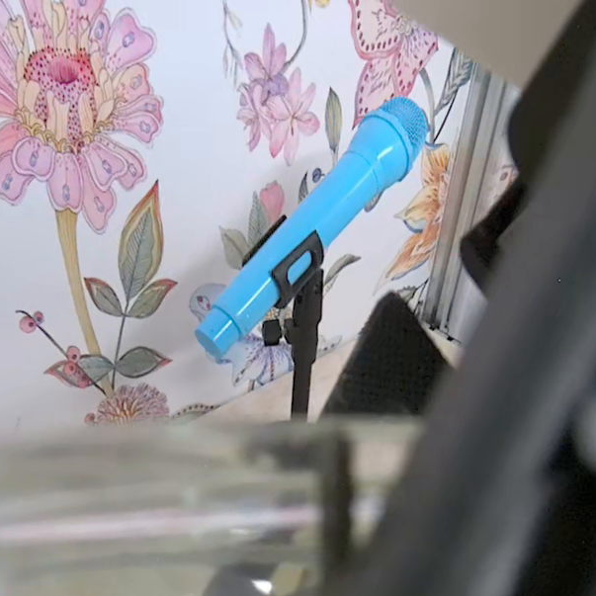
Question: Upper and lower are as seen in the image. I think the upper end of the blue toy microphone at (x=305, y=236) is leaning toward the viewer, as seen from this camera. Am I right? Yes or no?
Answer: no

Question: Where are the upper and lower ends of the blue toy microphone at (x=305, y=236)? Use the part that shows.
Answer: (x=419, y=107) and (x=205, y=348)

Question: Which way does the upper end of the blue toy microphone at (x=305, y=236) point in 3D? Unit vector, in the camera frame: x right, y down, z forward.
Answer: [0.64, -0.64, 0.43]

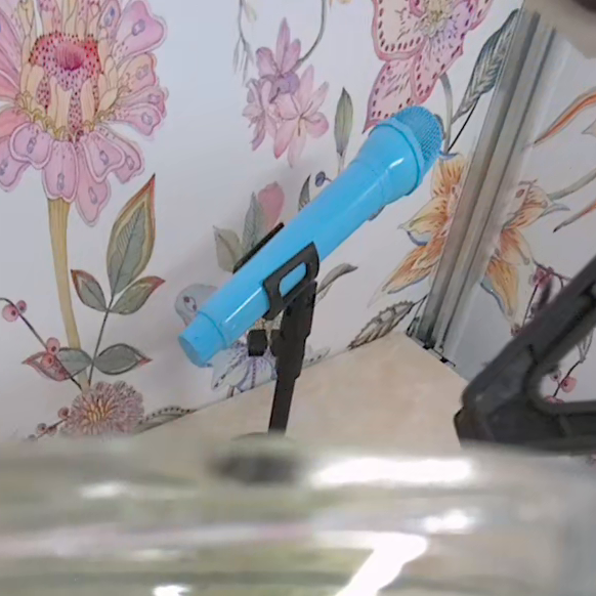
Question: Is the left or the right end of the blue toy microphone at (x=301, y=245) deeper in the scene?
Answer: the right end

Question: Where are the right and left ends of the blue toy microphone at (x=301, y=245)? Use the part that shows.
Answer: (x=437, y=118) and (x=185, y=354)

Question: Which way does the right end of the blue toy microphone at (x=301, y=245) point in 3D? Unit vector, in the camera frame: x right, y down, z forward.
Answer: [0.69, -0.57, 0.44]

